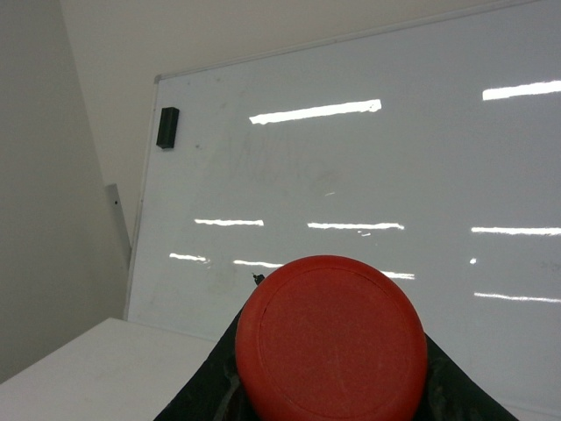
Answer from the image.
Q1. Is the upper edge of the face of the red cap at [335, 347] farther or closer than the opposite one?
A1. Farther

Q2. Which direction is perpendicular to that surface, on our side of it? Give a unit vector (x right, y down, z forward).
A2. (-0.03, -0.58, -0.81)

